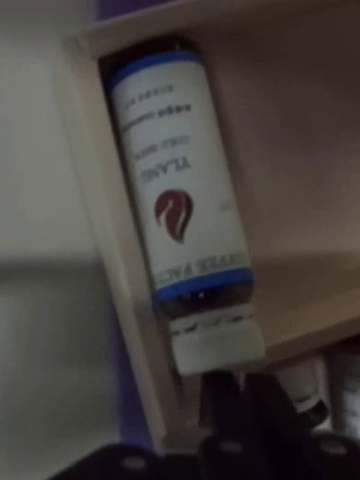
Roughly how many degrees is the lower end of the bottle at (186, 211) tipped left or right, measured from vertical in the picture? 15° right.
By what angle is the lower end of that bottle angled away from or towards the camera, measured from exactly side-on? 7° towards.
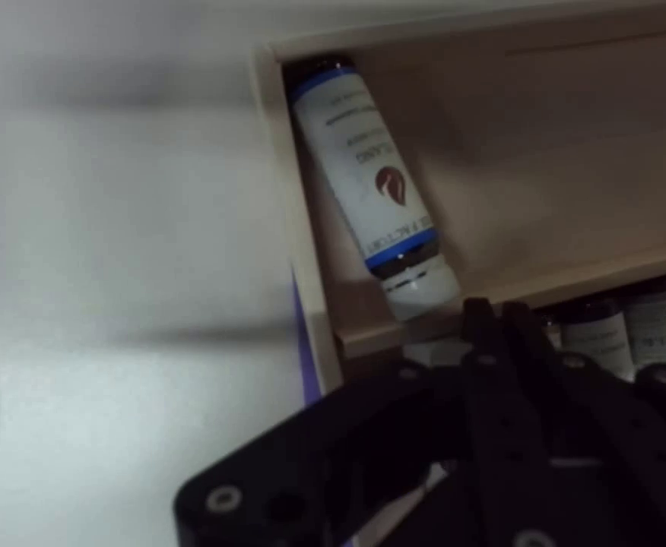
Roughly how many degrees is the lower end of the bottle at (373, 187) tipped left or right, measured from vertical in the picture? 24° right.
